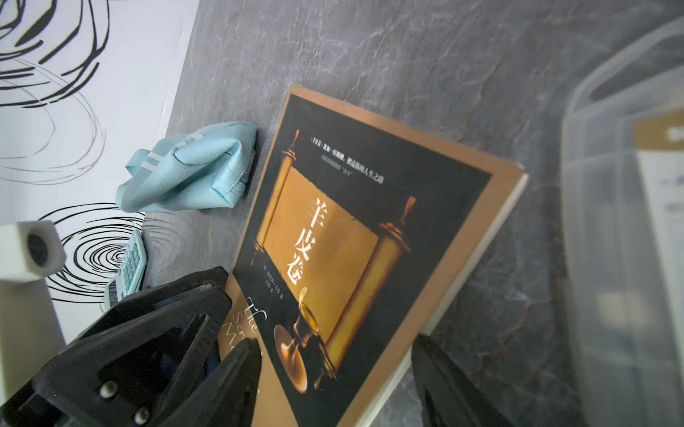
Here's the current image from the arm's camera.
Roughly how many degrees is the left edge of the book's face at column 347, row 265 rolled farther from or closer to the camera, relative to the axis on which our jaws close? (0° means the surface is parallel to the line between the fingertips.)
45° farther from the camera.
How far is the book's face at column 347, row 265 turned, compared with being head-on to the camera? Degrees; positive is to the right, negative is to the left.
-41
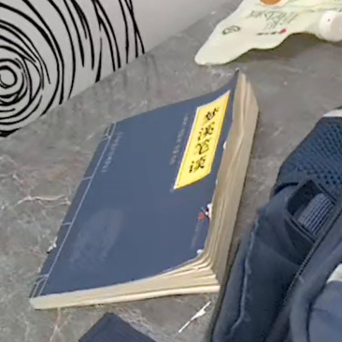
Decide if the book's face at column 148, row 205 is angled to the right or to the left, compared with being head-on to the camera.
To the left.
